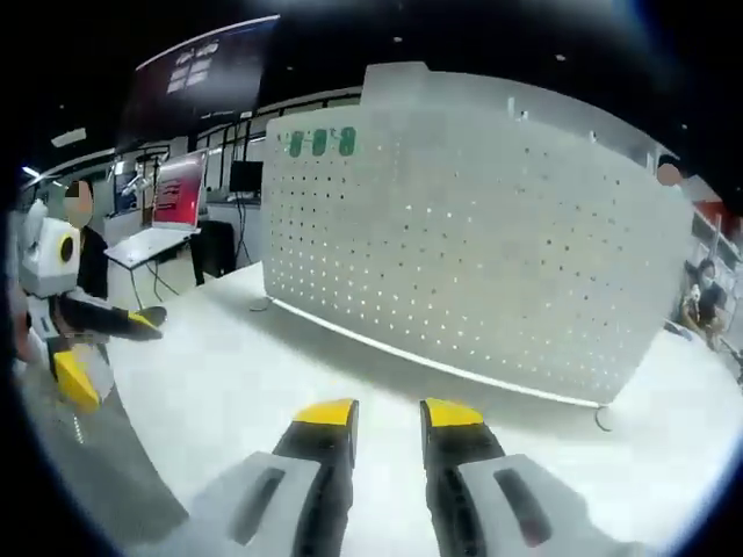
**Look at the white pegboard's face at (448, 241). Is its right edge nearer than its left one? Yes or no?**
yes

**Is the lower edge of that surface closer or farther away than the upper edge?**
farther away

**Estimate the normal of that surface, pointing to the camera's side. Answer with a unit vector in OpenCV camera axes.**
(-0.46, 0.31, -0.83)

